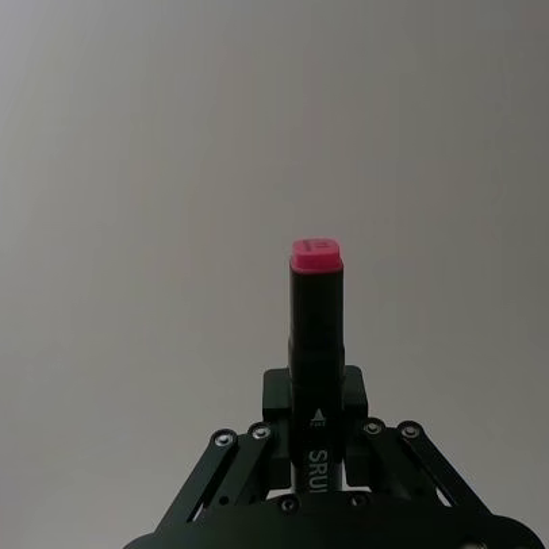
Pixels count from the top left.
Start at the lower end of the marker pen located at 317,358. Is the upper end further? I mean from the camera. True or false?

false

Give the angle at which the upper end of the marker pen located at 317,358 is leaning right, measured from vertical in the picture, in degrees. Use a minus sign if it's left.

0

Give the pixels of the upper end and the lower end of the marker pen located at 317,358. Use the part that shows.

317,238 and 318,491

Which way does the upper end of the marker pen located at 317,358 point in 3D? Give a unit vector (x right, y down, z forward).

x=-0.02, y=-0.95, z=-0.32

